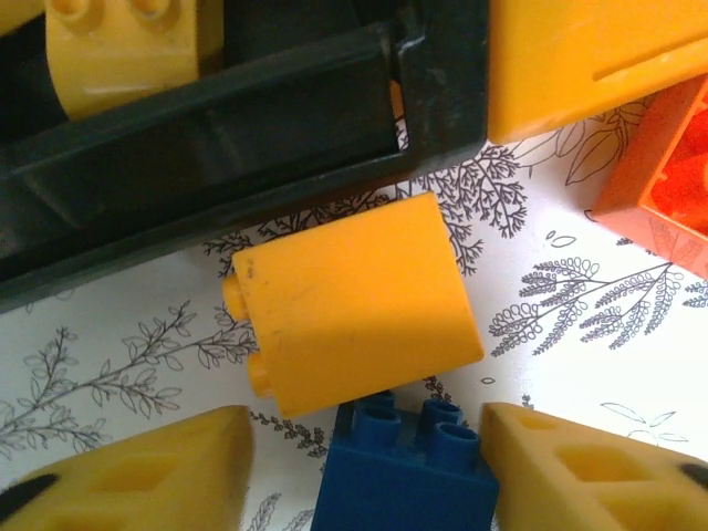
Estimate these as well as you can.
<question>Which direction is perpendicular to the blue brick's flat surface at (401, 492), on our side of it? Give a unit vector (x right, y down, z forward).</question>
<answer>x=-0.03, y=-0.01, z=-1.00</answer>
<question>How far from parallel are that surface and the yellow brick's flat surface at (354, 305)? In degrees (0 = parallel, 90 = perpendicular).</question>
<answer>1 degree</answer>
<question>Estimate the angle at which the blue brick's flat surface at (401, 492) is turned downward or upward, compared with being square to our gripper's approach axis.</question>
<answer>27 degrees upward</answer>
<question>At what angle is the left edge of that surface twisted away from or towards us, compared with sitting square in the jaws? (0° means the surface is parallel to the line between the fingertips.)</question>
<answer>0 degrees</answer>
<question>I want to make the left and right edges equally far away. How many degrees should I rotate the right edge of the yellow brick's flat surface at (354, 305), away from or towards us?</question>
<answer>turn it 2 degrees away from us</answer>
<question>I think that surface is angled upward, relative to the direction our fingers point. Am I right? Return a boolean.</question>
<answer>true</answer>
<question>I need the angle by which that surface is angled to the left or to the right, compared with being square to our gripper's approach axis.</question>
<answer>1 degree to the left</answer>
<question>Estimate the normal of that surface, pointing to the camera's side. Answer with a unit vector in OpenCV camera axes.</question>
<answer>x=-0.04, y=0.00, z=-1.00</answer>
